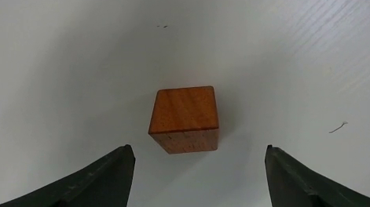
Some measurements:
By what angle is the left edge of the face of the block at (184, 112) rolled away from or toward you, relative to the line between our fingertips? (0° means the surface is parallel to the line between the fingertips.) Away by 4°
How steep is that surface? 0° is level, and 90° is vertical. 80°
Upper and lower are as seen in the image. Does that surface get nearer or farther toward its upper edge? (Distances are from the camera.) Farther
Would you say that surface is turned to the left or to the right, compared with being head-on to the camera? Left
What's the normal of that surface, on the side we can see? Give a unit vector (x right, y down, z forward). (-0.13, -0.79, -0.60)
